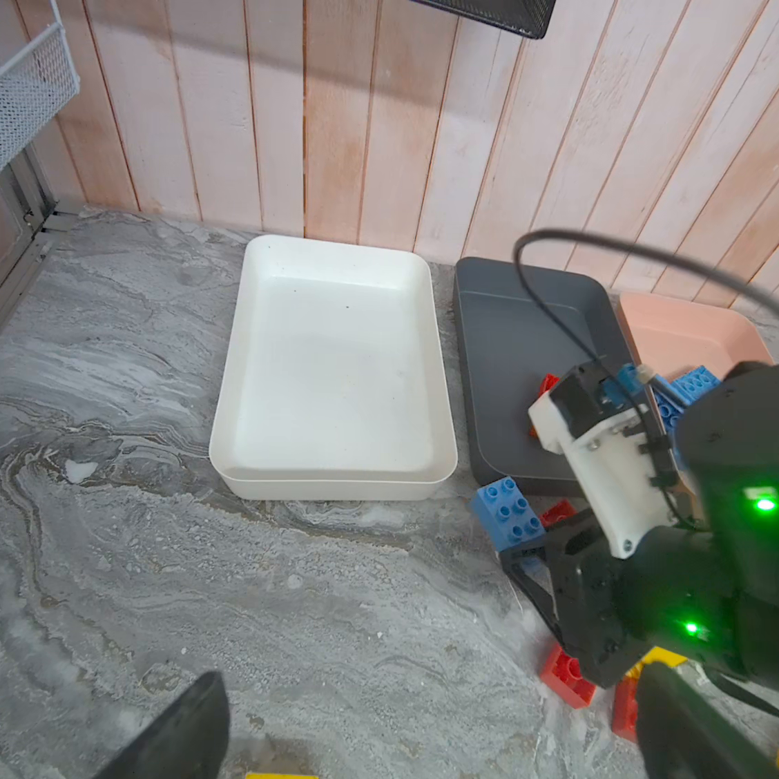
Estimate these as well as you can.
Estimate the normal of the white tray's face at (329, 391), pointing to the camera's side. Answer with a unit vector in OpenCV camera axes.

[0.13, -0.63, -0.77]

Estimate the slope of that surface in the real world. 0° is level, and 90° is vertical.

0 deg

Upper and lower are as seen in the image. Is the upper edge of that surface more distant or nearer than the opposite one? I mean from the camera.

more distant

